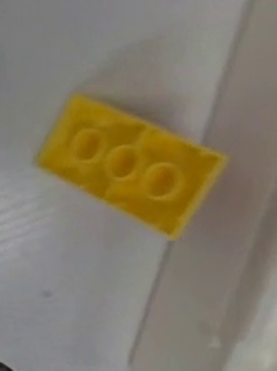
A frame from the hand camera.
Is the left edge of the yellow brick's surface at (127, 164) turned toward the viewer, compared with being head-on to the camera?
no

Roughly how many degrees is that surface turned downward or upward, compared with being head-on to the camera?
14 degrees upward

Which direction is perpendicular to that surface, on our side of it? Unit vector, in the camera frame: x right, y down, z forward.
x=-0.37, y=-0.20, z=-0.91

